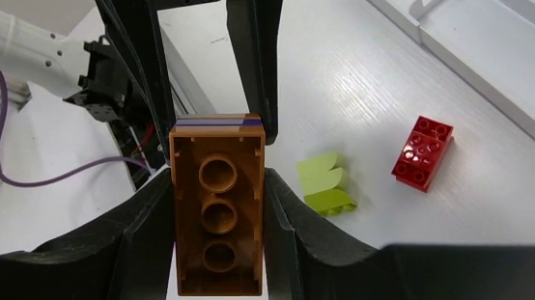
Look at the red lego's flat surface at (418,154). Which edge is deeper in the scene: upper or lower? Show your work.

Normal (right, down, forward): (-0.42, -0.22, -0.88)
Result: Upper

